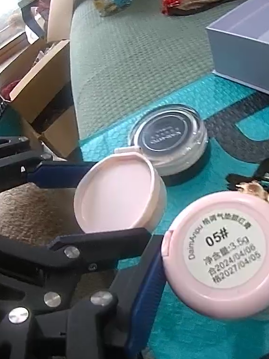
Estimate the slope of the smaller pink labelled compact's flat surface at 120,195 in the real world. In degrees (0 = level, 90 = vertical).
10°

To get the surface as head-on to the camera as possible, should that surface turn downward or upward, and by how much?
turn it down by 25°

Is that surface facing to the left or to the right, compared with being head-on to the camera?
left

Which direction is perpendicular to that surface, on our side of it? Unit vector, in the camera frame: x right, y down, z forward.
[-0.29, -0.45, -0.84]

